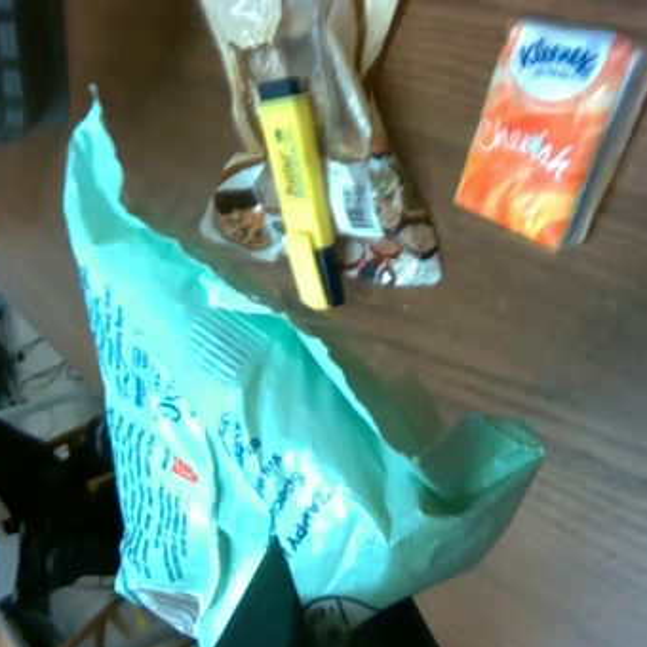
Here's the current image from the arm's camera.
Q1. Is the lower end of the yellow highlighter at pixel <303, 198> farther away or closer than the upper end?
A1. farther away

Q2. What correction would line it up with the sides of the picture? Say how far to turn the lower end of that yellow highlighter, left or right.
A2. turn it 10° left

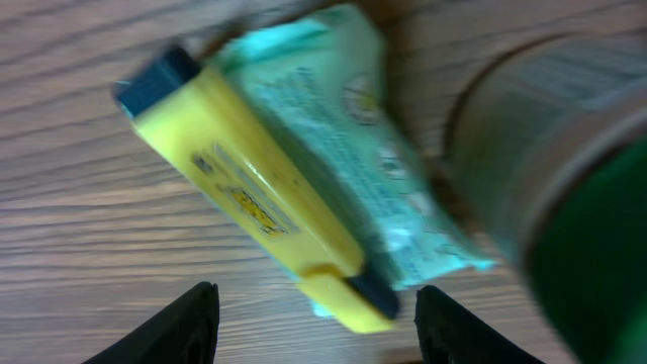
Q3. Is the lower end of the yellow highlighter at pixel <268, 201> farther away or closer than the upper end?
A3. farther away

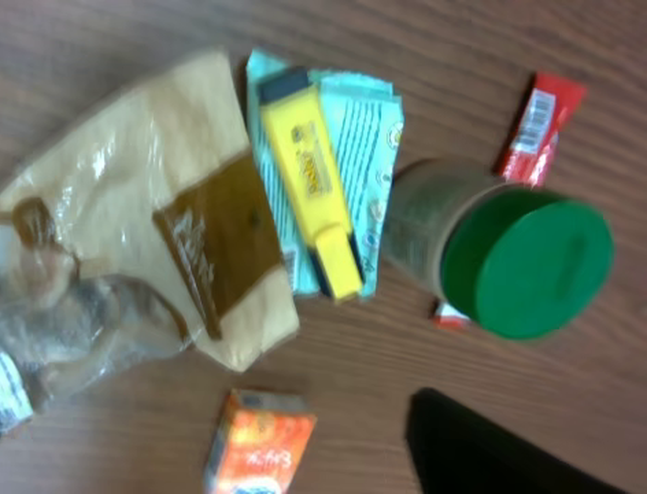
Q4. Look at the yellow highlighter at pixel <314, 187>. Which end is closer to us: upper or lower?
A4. upper

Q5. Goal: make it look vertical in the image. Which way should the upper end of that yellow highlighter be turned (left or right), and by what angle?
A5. turn it 17° right

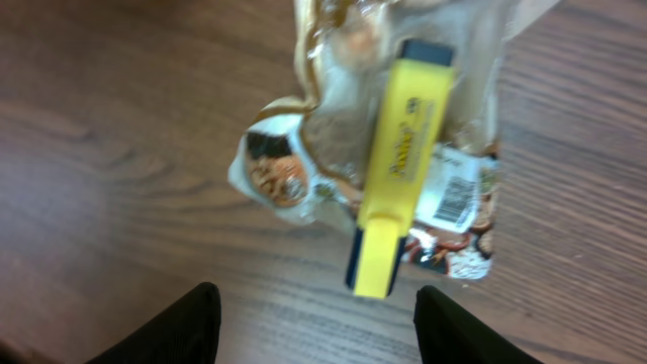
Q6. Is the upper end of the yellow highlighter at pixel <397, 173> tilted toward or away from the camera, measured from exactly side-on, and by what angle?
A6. 9° toward

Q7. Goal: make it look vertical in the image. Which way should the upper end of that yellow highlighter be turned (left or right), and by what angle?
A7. turn it 13° left

